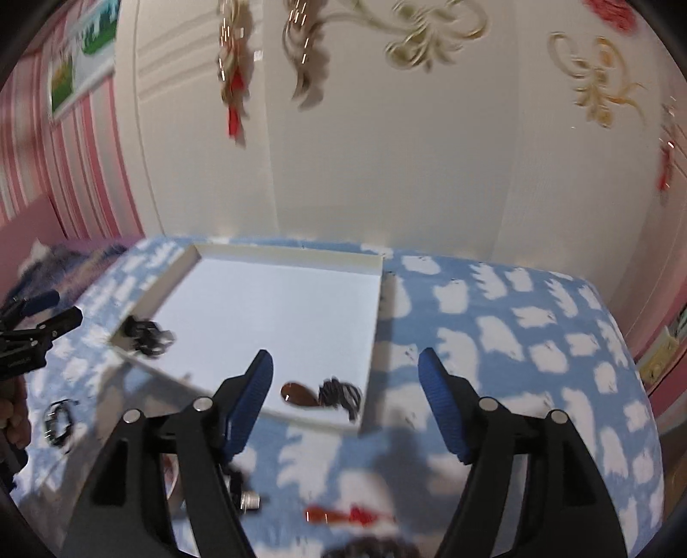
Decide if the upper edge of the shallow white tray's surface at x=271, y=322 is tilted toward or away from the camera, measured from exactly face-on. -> away
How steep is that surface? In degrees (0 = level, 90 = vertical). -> 1 degree
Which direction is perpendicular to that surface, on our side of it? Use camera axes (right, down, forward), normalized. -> [-0.01, -0.76, -0.64]
